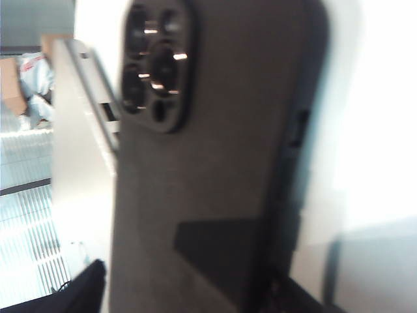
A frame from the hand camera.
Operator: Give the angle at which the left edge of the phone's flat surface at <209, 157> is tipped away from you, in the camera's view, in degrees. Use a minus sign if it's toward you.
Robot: 45
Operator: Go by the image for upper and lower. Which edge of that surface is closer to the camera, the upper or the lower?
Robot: The upper edge
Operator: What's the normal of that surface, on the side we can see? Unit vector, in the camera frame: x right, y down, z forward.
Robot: (-0.69, 0.15, -0.70)
